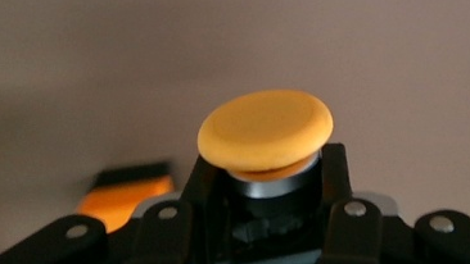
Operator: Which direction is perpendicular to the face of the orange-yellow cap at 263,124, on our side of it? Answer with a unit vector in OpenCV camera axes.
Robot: (-0.12, -0.82, -0.55)
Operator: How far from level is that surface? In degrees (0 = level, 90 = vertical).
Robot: 87 deg
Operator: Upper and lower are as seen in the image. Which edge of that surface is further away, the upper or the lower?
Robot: Upper
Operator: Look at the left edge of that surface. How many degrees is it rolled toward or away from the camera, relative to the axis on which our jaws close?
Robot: Away by 3 deg
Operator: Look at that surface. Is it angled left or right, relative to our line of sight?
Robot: Left
